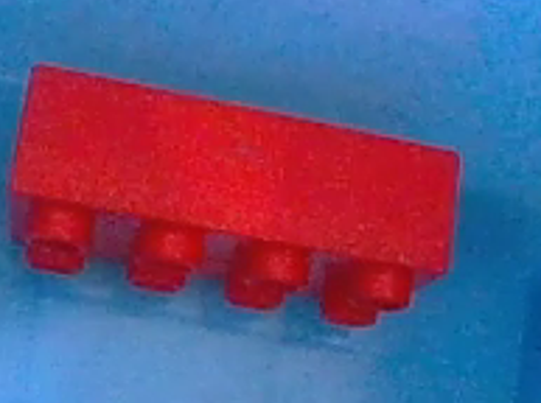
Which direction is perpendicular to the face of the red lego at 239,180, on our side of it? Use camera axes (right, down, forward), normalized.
x=0.20, y=-0.18, z=-0.96

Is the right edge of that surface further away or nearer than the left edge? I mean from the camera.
Further away.

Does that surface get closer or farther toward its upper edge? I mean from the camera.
Farther.

